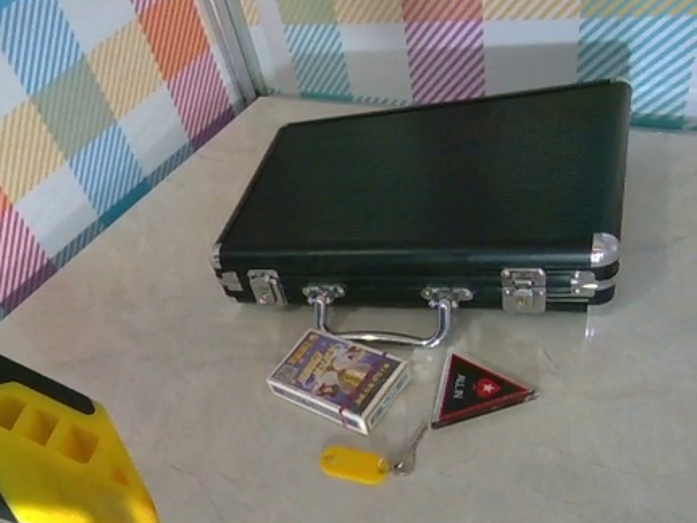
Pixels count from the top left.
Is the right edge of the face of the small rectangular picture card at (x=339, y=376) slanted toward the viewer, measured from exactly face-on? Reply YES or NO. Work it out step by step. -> Normal (right, down, forward): [-0.22, -0.74, -0.64]
Result: YES
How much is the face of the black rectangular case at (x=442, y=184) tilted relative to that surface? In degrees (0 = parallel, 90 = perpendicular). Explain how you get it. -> Normal (right, down, forward): [-0.21, -0.74, -0.64]
Other normal: [-0.22, -0.74, -0.64]
Result: 0°
